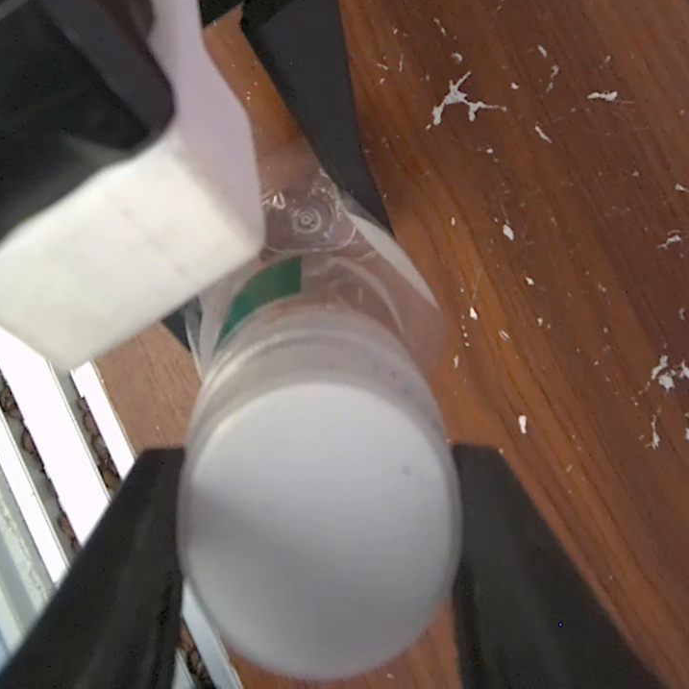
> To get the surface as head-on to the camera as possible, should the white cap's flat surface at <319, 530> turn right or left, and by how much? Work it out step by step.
Normal (right, down, forward): (0.08, 0.32, -0.94)
Result: turn it 3 degrees left
